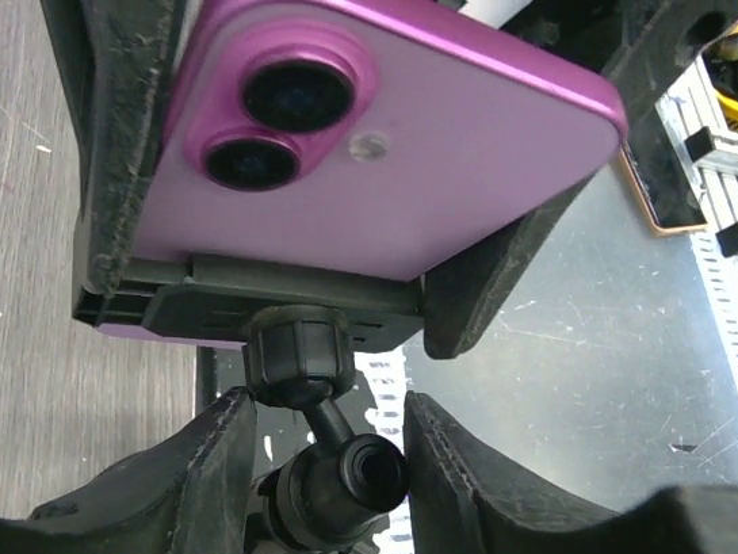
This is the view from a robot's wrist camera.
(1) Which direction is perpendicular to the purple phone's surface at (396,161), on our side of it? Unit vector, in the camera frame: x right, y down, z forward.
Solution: [0.08, 0.92, -0.38]
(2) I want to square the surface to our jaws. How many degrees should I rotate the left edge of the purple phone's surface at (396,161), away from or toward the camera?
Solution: Turn it away from the camera by 4°.
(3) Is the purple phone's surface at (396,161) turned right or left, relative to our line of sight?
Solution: Right.
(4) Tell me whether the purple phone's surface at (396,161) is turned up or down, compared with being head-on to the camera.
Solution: Down.
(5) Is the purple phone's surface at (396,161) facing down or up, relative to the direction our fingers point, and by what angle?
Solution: Down by 22°.
